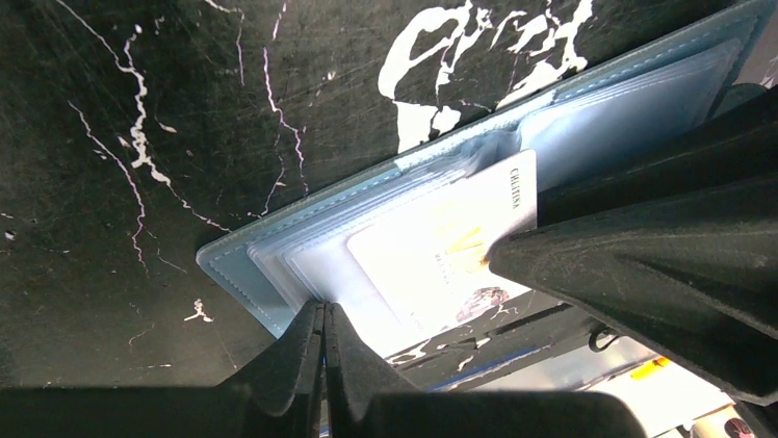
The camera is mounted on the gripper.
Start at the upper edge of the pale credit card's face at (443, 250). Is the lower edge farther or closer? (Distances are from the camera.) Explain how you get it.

Normal (right, down, forward): (0.35, 0.69, -0.64)
Result: Farther

